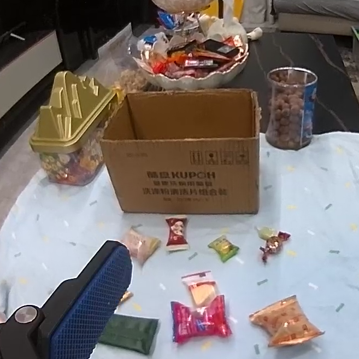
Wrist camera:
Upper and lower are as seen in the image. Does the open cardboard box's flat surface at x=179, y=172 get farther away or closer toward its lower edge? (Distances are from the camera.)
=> Farther away
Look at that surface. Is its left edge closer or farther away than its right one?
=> Farther away
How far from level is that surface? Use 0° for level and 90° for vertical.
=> 90°
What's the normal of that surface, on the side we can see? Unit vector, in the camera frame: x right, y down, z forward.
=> x=-0.16, y=0.68, z=-0.71
